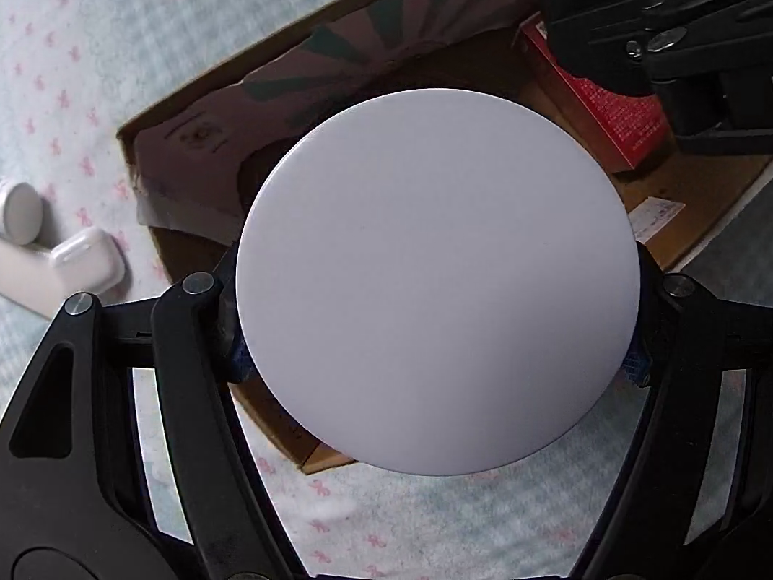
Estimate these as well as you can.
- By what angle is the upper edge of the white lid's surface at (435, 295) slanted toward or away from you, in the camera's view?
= Toward by 6°.
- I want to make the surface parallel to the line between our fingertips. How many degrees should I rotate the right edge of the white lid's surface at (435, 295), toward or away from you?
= 0°.
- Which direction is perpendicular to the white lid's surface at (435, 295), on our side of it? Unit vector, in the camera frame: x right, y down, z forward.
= (-0.11, 0.09, -0.99)
